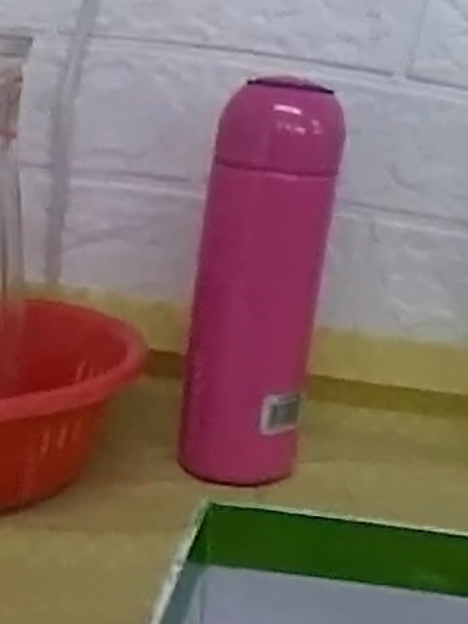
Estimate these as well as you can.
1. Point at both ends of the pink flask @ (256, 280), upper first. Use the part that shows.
(296, 79) and (227, 484)
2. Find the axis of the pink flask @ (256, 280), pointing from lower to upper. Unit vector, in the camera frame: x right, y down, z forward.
[0.13, -0.97, -0.19]
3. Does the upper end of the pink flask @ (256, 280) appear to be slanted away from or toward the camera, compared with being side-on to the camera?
Toward
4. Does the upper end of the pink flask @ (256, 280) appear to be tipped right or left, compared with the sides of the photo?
Right
